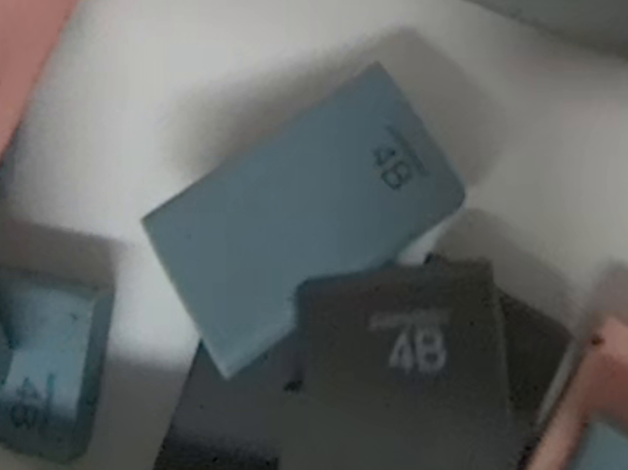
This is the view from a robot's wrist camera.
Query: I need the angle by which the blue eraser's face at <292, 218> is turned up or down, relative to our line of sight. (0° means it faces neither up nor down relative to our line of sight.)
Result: up by 7°
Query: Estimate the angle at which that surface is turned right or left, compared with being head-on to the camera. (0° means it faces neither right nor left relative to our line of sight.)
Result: left by 5°
